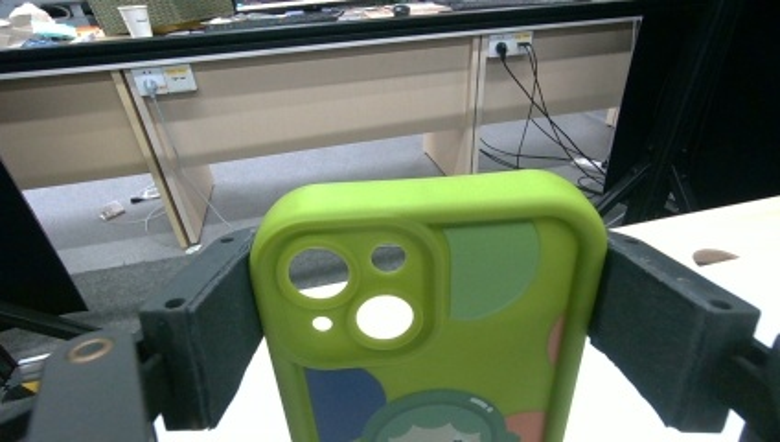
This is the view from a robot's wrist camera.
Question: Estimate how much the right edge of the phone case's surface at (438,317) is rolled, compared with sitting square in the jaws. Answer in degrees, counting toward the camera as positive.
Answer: -2

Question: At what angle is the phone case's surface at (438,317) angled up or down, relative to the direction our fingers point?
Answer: down by 3 degrees

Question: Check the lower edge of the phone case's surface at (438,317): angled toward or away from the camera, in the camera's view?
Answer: away from the camera

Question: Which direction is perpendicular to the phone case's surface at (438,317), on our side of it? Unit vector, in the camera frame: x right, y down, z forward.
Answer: [0.04, 0.35, -0.94]

